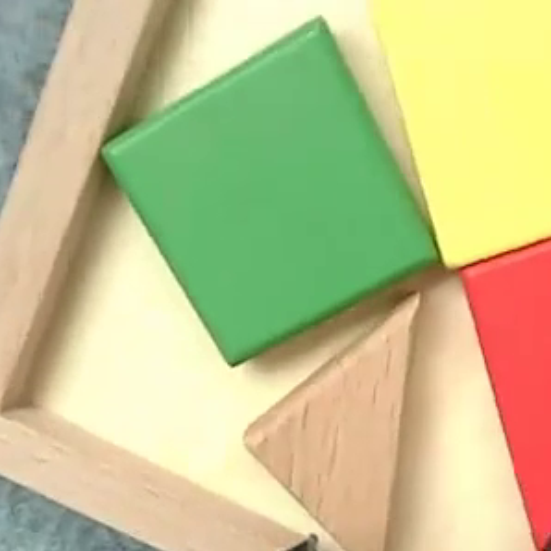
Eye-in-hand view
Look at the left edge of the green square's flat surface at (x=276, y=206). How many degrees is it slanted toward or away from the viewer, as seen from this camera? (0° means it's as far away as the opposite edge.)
8 degrees away from the viewer.
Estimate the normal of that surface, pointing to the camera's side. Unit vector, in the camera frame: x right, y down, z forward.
x=-0.14, y=0.16, z=-0.98
